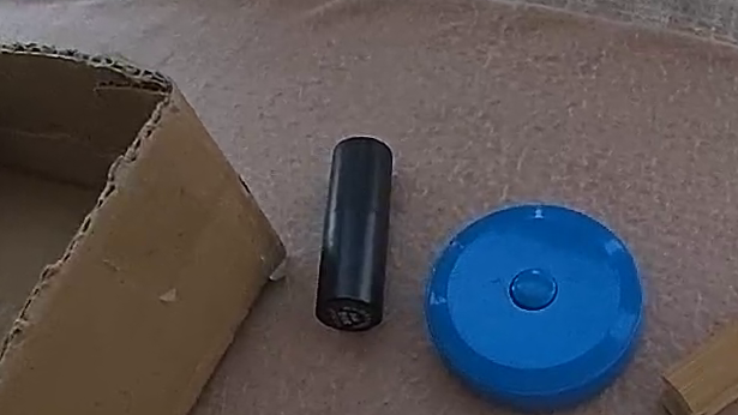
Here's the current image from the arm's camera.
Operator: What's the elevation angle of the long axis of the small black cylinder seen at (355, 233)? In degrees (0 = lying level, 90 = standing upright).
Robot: 1°.
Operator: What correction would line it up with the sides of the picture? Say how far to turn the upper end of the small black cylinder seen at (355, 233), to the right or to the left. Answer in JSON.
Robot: {"turn": "left", "degrees": 4}
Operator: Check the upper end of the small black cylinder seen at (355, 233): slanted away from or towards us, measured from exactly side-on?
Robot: Away.
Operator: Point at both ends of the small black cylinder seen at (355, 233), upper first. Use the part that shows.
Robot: (362, 136) and (348, 330)
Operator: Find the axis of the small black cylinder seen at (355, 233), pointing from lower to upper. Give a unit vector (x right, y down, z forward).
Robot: [0.05, -0.81, 0.59]
